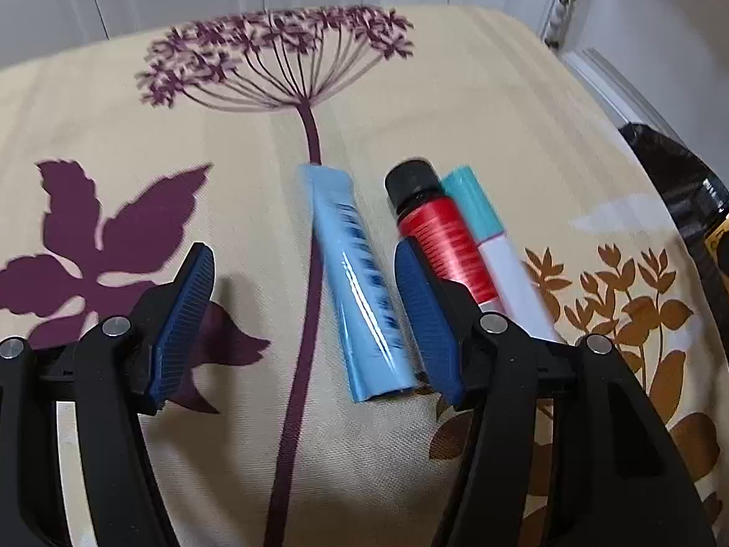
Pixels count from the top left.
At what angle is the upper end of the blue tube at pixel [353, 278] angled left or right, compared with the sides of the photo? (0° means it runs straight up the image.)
Left by 16°.
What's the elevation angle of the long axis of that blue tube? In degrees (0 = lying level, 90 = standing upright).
2°.
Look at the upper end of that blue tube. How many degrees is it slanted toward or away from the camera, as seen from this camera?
Away from the camera by 25°.
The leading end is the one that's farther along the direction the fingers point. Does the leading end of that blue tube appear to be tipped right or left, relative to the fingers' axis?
Left.
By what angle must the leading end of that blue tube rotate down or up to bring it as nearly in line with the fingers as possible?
Turn it down by 31°.
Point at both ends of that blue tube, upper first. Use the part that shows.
[319, 160] and [385, 395]
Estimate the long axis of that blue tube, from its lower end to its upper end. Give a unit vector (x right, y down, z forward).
x=-0.27, y=-0.88, z=0.38
